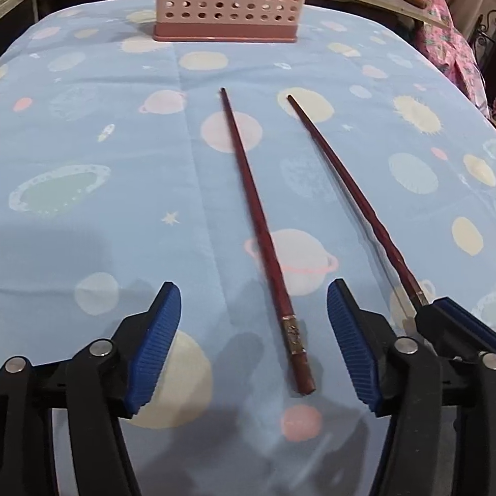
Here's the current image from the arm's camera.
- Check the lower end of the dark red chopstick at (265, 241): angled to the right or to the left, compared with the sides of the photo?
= Right.
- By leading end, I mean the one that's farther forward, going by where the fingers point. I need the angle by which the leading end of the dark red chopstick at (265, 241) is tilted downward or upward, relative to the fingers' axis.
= 38° up.
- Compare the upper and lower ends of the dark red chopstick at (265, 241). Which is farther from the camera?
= Upper.
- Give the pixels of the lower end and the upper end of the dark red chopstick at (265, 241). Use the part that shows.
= (308, 394) and (221, 88)
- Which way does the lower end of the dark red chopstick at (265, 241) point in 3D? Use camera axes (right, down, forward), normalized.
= [0.21, 0.86, -0.46]
